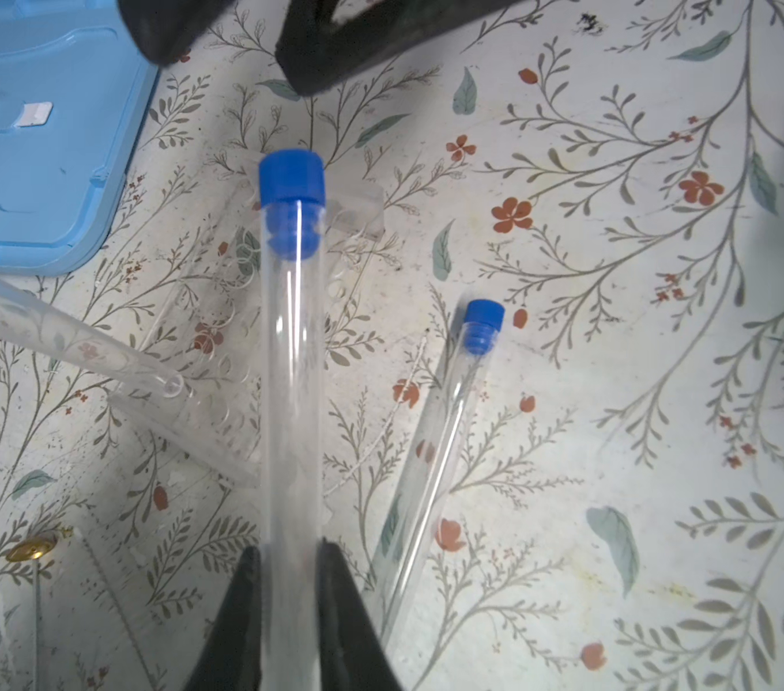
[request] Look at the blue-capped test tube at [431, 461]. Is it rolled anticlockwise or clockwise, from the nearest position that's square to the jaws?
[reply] clockwise
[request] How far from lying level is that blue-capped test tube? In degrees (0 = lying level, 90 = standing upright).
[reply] 0 deg
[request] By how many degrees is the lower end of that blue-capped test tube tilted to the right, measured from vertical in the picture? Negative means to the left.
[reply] -19
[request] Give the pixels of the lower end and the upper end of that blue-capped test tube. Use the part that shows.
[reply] [370, 639] and [487, 300]
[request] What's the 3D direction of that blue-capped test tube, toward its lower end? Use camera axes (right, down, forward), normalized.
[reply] [-0.35, 0.89, -0.28]
